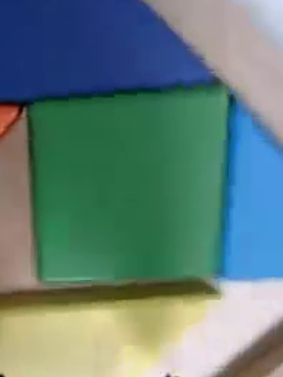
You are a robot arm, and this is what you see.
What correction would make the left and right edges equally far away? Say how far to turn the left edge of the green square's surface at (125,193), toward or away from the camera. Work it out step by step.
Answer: Normal (right, down, forward): [0.16, 0.22, -0.96]
Result: turn it away from the camera by 8 degrees
